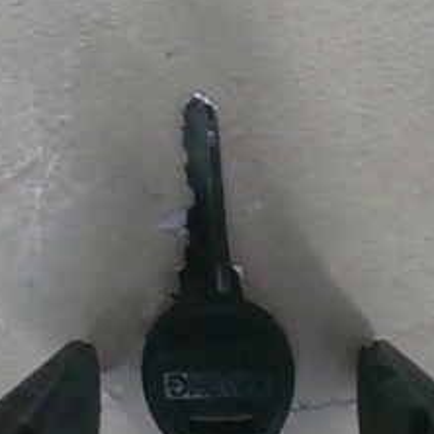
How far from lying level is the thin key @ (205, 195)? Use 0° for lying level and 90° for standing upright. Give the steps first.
Ends: upper (200, 94); lower (211, 295)
Axis, lower to upper (right, down, forward): [-0.05, -0.95, -0.30]
Up: [-0.06, 0.39, -0.92]
Result: 5°
